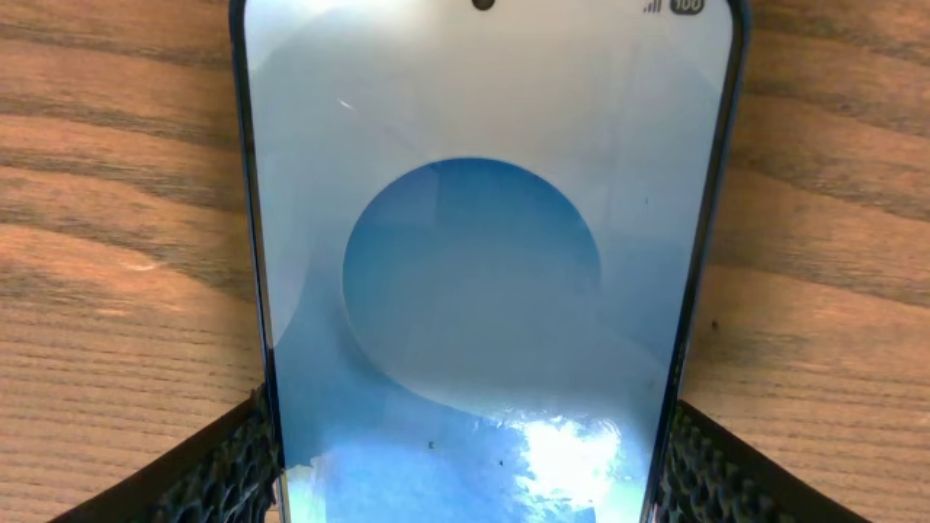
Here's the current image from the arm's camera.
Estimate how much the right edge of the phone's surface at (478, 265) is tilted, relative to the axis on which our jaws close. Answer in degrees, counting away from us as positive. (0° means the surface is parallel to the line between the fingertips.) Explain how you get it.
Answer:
Normal (right, down, forward): (-0.05, 0.30, -0.95)
Line between the fingertips: (1.00, 0.01, -0.01)
Result: -3
